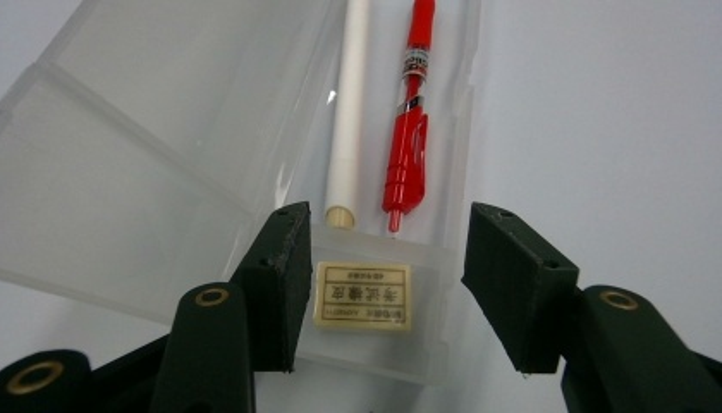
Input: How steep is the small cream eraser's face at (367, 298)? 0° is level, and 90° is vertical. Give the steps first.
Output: Normal (right, down, forward): x=-0.04, y=-0.43, z=-0.90
Up: x=-0.03, y=-0.43, z=-0.90
Result: 1°
